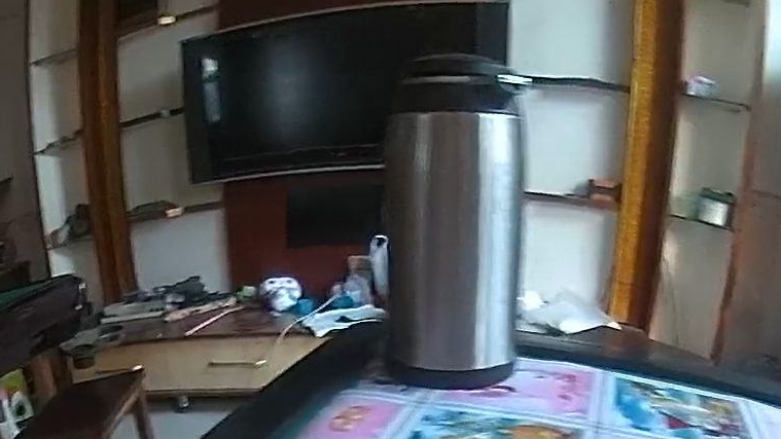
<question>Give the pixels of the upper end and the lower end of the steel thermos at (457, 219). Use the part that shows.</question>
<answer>(469, 55) and (445, 388)</answer>
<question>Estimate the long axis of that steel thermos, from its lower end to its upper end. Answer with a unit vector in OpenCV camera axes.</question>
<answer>(0.02, -1.00, -0.07)</answer>
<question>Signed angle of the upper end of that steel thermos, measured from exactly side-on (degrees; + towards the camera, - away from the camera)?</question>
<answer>4</answer>
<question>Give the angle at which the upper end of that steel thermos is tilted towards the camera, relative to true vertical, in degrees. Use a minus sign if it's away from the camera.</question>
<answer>-3</answer>
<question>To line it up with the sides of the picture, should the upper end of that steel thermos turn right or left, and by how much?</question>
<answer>Turn it left by 4°.</answer>
